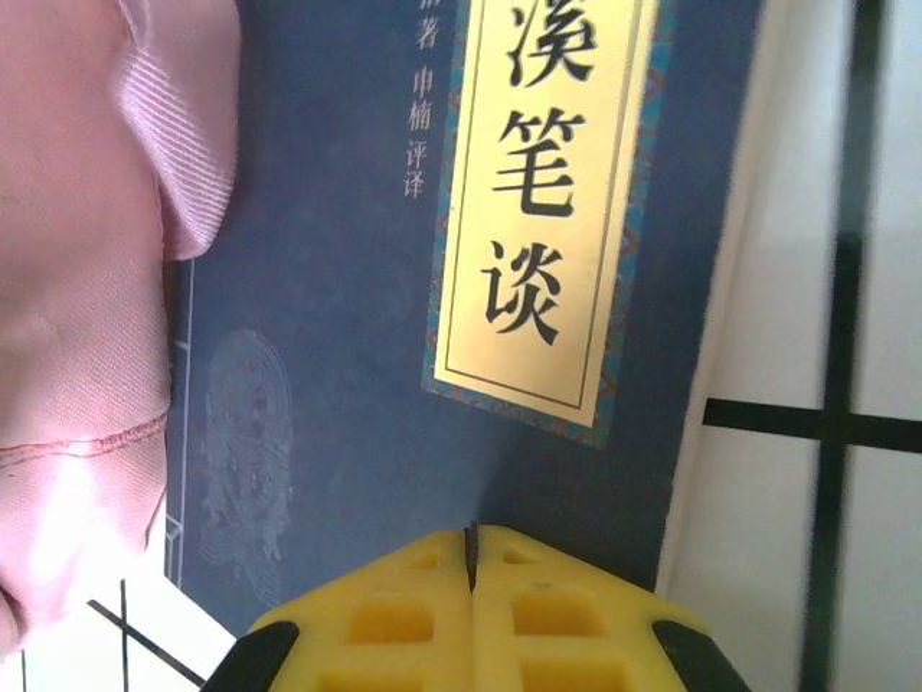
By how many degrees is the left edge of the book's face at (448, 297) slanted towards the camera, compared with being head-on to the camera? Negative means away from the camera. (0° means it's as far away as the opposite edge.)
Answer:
-37
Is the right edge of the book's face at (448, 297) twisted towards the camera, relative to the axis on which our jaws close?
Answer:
Yes
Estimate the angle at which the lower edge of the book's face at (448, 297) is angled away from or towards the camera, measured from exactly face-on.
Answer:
0°
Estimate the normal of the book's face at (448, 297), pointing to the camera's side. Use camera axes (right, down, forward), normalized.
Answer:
(-0.58, 0.07, -0.81)
